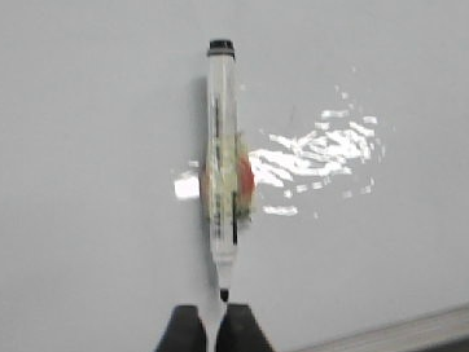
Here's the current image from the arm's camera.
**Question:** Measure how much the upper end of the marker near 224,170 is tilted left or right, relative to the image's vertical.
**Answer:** 1° left

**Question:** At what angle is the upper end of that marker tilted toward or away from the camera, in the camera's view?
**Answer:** 2° away

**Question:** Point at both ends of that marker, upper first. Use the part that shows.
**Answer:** 221,40 and 227,300

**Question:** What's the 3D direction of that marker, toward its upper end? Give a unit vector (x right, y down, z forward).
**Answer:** [-0.02, -1.00, 0.02]

